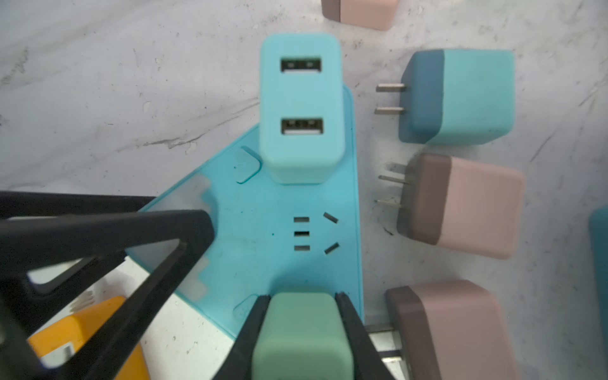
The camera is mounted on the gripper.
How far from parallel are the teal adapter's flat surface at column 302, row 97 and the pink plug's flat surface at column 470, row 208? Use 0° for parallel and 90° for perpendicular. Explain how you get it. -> Normal (right, down, forward): x=-0.01, y=-0.09, z=-1.00
Other normal: x=-0.13, y=-0.06, z=-0.99
Result: 7°
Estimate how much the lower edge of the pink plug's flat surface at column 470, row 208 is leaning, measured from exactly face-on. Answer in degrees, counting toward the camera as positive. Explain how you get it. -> Normal (right, down, forward): x=-0.13, y=-0.06, z=-0.99
Result: 0
